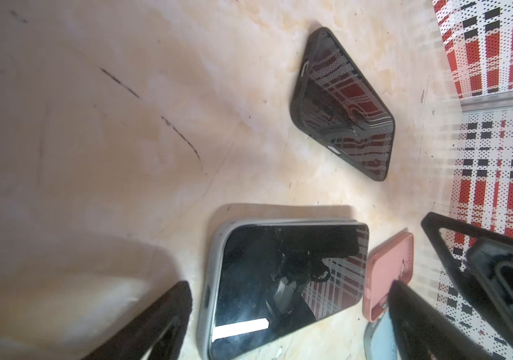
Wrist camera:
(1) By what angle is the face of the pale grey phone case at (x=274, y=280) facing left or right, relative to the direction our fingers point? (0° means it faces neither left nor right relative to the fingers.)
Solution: 39 degrees right
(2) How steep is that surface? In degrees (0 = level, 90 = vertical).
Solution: 6 degrees
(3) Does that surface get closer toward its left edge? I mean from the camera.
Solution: Yes
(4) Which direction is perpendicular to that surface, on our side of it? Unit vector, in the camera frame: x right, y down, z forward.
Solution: (0.47, 0.06, -0.88)
